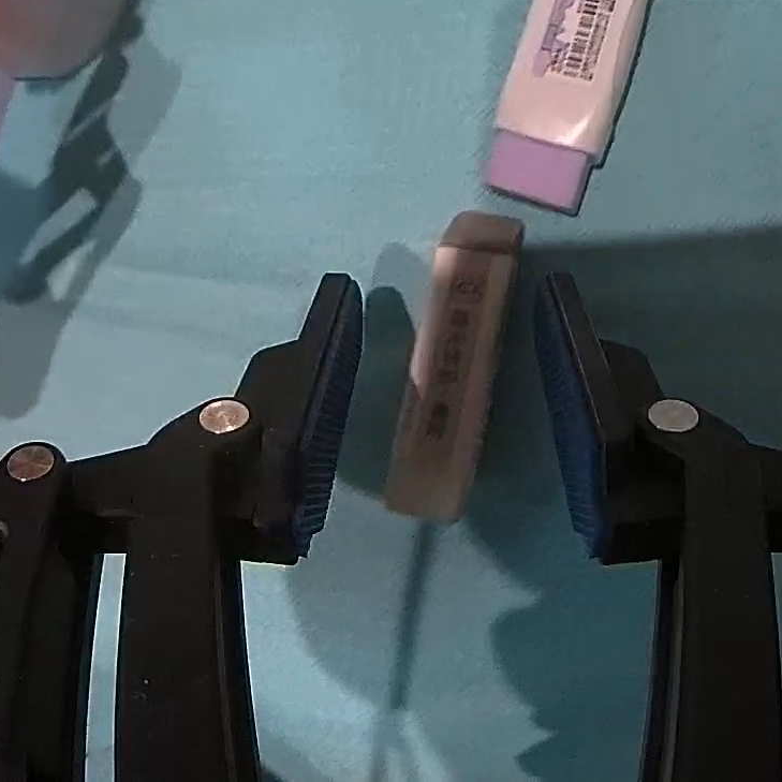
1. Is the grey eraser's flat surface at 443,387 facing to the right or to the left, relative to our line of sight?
Left.
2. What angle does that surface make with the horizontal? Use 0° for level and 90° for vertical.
5 degrees.
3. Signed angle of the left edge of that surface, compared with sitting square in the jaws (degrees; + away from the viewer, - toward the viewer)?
9
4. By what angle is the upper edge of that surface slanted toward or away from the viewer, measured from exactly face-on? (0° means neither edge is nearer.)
2 degrees away.
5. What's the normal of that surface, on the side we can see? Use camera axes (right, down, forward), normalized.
x=-0.24, y=-0.03, z=-0.97
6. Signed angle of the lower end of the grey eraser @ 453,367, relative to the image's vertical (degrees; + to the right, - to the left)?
-10
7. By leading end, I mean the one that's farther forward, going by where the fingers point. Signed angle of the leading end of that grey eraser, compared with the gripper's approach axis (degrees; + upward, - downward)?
52
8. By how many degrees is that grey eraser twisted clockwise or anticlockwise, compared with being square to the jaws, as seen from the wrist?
12 degrees clockwise.
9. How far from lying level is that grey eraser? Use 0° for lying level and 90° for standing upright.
3 degrees.
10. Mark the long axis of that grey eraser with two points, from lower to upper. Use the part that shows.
425,521 and 480,211
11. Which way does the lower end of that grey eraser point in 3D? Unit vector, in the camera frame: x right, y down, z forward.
x=-0.19, y=0.98, z=0.02
